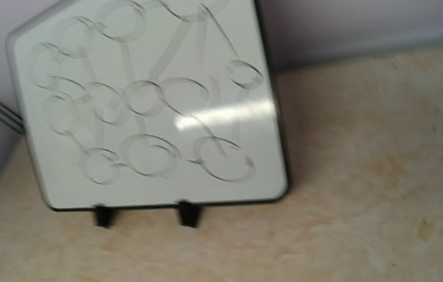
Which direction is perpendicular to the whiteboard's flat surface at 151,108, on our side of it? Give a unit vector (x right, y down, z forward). (-0.44, 0.19, -0.88)
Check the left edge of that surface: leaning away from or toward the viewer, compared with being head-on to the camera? away
